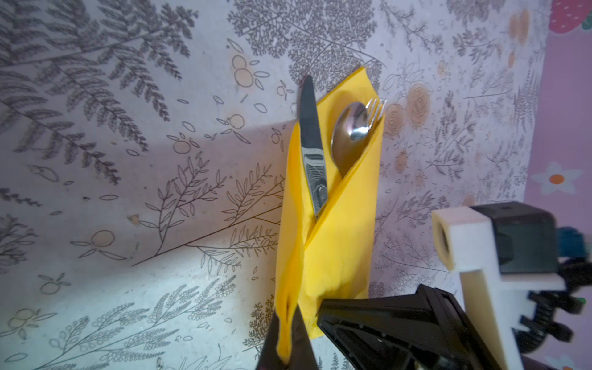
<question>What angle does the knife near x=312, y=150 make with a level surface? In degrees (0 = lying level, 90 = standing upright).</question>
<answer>6°</answer>
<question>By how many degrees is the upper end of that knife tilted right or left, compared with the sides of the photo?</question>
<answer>left by 8°</answer>
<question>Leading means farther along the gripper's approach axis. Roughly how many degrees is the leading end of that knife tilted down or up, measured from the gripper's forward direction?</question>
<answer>up by 71°</answer>
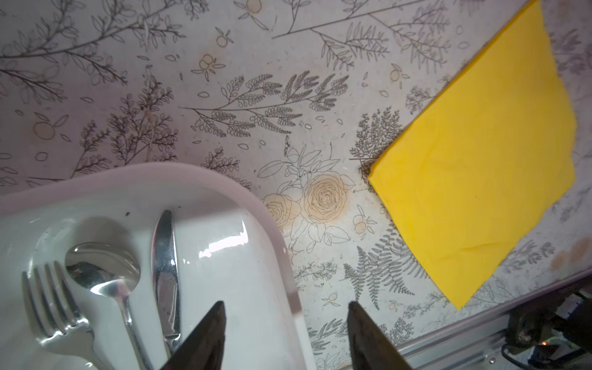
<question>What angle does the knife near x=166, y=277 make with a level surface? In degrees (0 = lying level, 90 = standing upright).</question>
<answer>2°</answer>
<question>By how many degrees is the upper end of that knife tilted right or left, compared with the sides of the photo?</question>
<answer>left by 5°</answer>
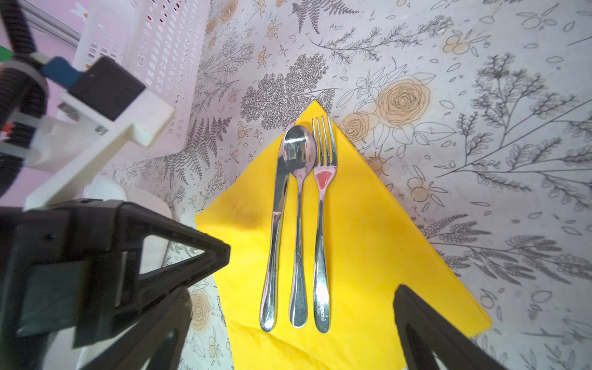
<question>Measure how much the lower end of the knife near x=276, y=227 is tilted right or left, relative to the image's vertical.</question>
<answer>left by 6°</answer>
